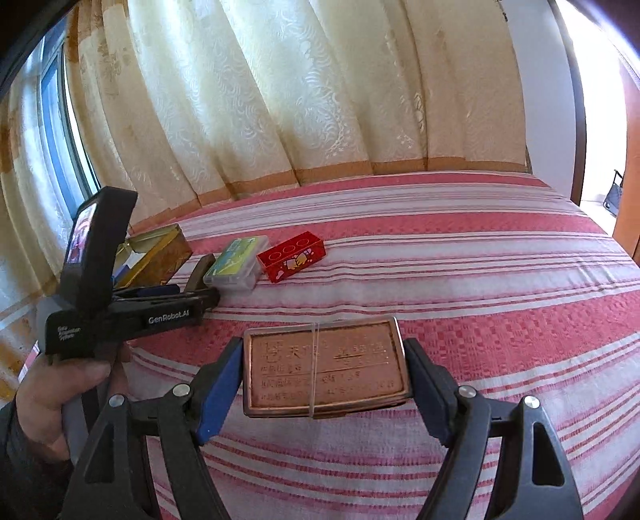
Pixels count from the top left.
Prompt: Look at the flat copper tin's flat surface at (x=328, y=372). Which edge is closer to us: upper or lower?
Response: The lower edge.

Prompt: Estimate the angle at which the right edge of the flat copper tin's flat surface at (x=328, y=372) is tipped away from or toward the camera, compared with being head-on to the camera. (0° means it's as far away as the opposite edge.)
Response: 3 deg toward the camera.

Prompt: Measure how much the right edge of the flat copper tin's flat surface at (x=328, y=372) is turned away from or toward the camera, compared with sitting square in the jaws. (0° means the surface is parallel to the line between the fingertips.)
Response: 5 deg toward the camera.

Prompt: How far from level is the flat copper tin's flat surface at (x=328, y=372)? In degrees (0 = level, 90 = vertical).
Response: 14 deg.

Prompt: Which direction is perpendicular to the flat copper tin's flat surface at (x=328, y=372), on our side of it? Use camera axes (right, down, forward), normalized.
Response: (-0.08, -0.69, -0.72)

